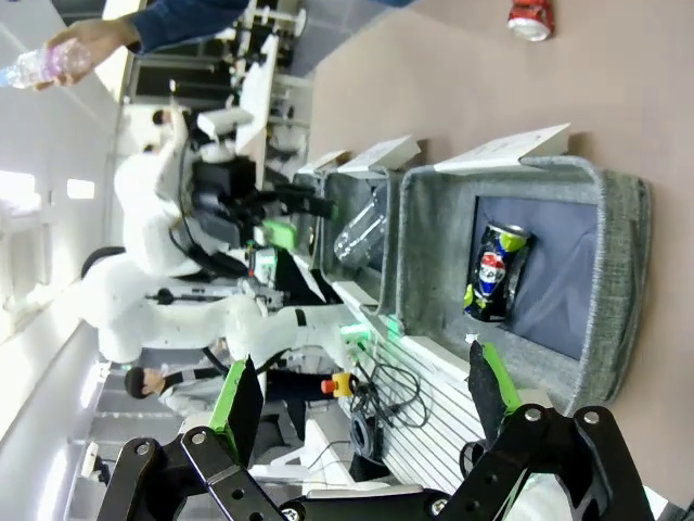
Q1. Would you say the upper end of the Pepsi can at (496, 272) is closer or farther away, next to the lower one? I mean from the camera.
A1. Closer.

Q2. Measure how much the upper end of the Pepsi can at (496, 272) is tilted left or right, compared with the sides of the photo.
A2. 15 degrees right.

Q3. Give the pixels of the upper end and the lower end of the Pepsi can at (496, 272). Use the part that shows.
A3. (508, 223) and (482, 321)

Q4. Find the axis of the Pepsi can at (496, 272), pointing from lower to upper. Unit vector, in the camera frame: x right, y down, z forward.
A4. [0.14, -0.94, -0.31]

